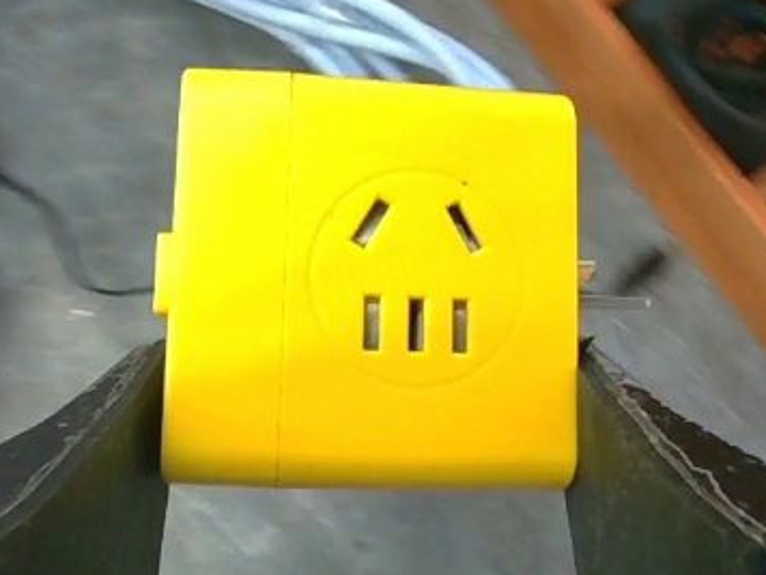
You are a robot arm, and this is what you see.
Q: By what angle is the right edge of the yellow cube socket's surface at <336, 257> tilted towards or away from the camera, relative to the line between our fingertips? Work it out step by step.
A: Normal (right, down, forward): x=0.15, y=-0.13, z=-0.98
Line between the fingertips: x=1.00, y=0.00, z=0.00
Result: 9° away from the camera
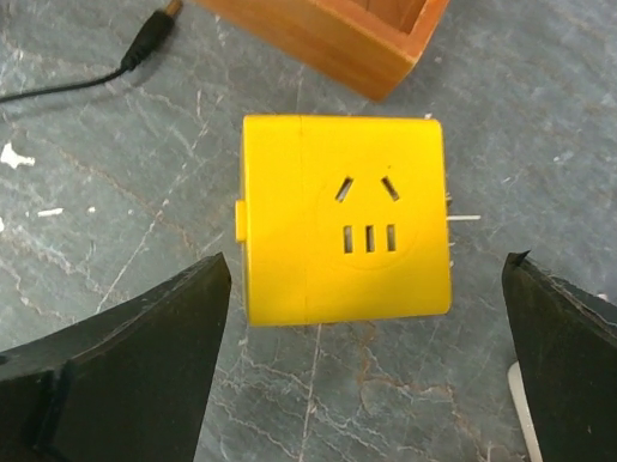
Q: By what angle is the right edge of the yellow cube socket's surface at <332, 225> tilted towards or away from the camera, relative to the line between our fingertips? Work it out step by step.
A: Normal (right, down, forward): x=0.14, y=-0.06, z=-0.99
Line between the fingertips: x=0.99, y=0.00, z=-0.12
Result: 15° away from the camera
